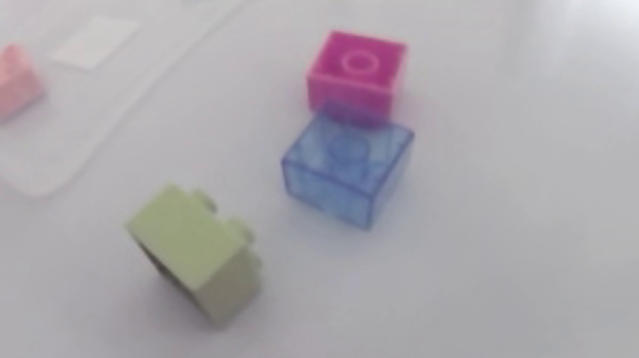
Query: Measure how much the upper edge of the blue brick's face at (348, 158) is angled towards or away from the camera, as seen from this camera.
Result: away by 39°
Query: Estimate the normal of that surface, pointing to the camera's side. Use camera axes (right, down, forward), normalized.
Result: (0.00, -0.59, -0.81)
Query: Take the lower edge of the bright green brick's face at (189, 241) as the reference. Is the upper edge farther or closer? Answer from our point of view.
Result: farther
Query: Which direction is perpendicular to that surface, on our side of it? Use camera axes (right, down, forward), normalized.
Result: (-0.01, -0.61, -0.80)
